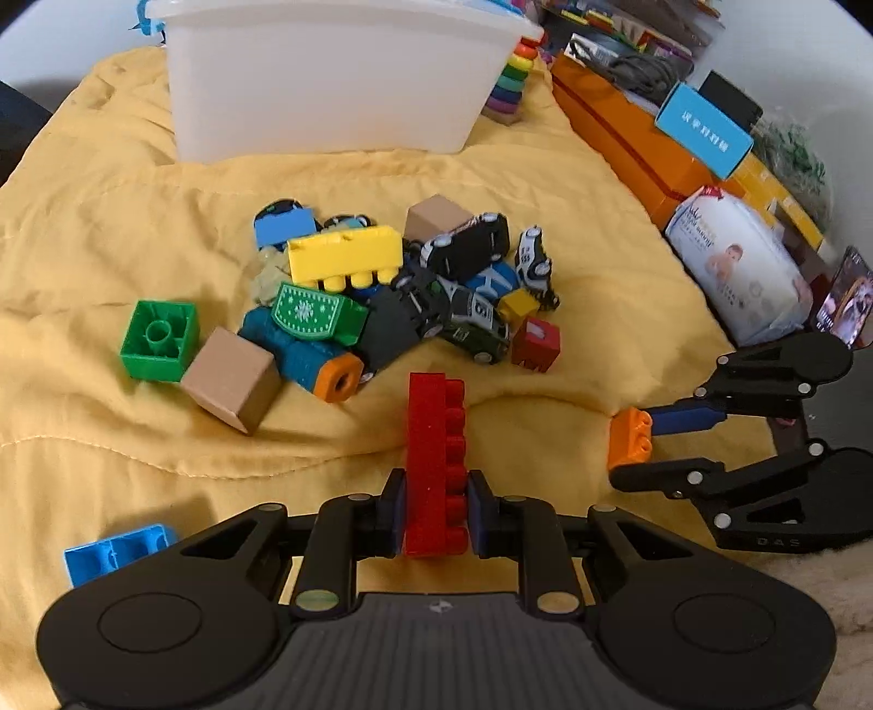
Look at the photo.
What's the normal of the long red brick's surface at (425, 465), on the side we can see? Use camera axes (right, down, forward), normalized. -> x=0.00, y=-0.53, z=-0.85
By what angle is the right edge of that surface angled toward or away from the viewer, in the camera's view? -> 1° toward the viewer
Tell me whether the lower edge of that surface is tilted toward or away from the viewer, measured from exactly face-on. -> Toward the viewer
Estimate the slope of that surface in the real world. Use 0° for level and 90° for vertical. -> 16°
